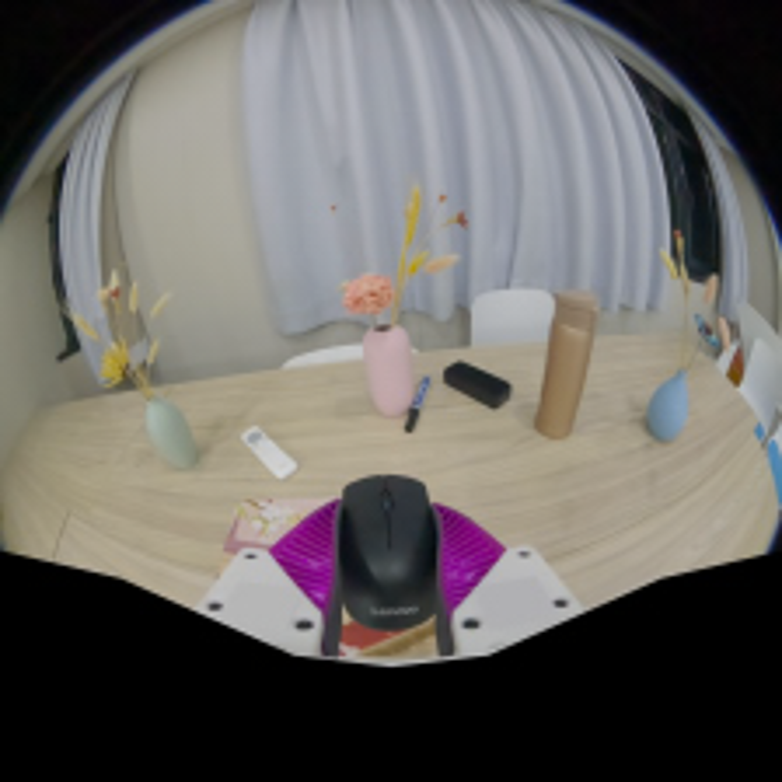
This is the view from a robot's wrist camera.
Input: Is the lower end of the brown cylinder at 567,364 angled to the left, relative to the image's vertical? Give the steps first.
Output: Ends: lower 551,437; upper 576,289
Result: Yes
